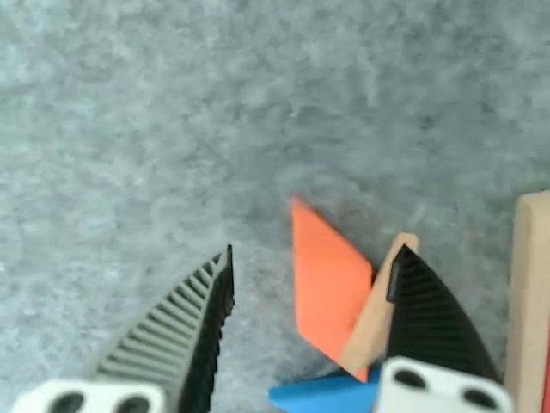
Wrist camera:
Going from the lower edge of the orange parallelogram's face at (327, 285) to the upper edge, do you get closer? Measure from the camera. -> Yes.
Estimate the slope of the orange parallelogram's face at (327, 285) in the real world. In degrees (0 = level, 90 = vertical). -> 8 deg.
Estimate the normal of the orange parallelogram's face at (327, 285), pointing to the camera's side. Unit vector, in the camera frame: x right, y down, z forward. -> [0.00, 0.17, -0.98]
